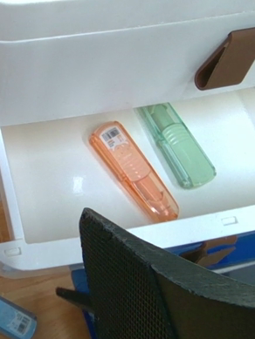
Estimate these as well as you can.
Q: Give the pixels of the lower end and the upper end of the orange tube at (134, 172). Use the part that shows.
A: (170, 221) and (100, 126)
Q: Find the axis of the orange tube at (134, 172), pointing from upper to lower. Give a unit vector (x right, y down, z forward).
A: x=0.57, y=0.82, z=0.04
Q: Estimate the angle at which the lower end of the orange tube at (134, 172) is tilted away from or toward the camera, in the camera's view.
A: Away from the camera by 3°.
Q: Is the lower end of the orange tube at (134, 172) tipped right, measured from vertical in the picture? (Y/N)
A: Y
